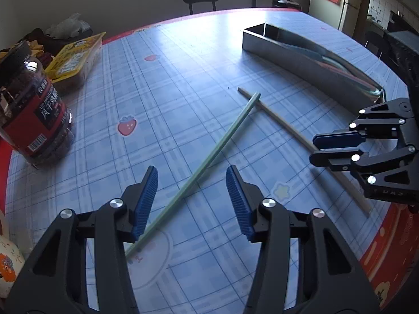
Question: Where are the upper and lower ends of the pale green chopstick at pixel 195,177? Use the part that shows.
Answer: 258,92 and 126,255

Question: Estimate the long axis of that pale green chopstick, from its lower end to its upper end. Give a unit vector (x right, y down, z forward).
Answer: (0.58, -0.74, 0.35)

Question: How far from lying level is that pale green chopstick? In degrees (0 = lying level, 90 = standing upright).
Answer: 3°

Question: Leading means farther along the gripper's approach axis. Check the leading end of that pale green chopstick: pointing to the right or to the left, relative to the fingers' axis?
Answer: right

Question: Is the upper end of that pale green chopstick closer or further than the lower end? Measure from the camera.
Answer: further

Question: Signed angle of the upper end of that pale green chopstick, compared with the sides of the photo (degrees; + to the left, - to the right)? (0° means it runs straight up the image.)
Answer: -39

